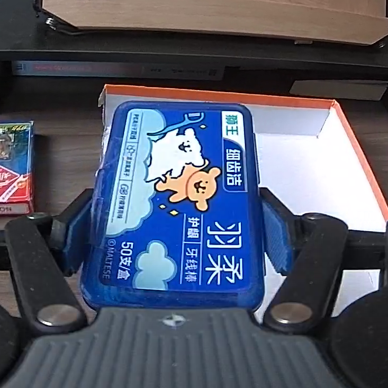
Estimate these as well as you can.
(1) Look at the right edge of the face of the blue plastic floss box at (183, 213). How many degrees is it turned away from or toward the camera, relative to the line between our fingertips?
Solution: 0°
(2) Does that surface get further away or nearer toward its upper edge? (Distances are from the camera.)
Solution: Further away
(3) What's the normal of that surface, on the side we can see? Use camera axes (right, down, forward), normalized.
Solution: [0.07, -0.46, -0.89]
